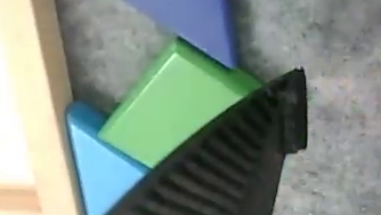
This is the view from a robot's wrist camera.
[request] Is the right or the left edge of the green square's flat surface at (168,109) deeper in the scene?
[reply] left
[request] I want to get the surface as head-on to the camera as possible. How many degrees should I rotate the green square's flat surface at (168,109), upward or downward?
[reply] turn it 36° up
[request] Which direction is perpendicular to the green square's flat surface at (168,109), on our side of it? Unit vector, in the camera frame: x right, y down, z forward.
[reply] [-0.26, 0.56, -0.79]
